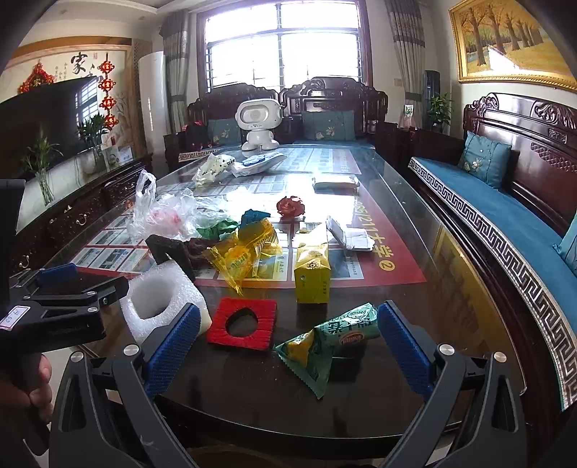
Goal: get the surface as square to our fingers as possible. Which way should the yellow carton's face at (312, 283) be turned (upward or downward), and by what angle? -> Turn it upward by 13 degrees.
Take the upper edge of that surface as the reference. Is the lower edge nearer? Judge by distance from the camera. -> No.
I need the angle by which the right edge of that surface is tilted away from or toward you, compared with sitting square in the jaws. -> Toward me by 5 degrees.
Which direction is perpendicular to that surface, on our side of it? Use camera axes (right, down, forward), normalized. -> x=-0.08, y=0.43, z=-0.90
